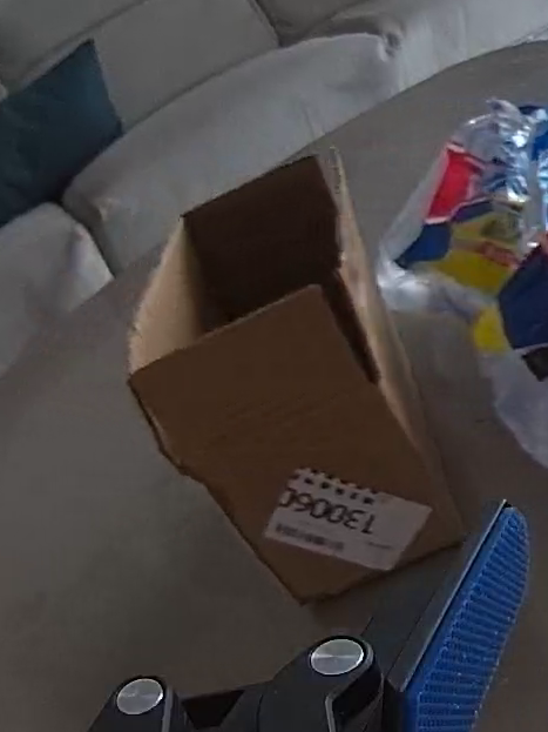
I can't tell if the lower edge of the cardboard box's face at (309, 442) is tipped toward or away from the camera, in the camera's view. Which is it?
away

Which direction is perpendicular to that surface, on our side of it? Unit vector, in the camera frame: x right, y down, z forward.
(-0.02, 0.56, -0.83)

